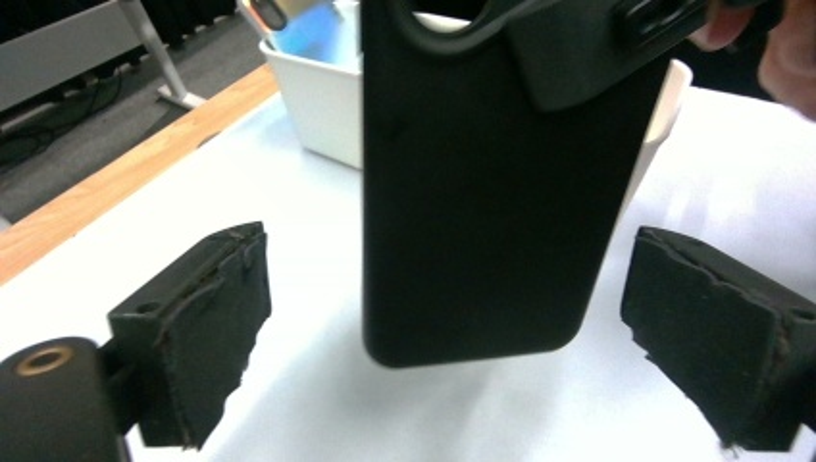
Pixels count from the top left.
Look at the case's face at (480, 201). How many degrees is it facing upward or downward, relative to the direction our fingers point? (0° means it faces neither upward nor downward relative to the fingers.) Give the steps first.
Normal (right, down, forward): [0.13, 0.53, -0.84]
Fingers: [0.00, -0.30, 0.95]
Result: Down by 15°
